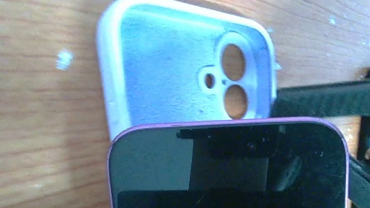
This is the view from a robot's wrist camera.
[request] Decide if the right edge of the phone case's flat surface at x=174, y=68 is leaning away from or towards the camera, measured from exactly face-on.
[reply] Away from the camera
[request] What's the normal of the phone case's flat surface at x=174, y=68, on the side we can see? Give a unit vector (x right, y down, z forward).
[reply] (0.58, -0.05, -0.81)
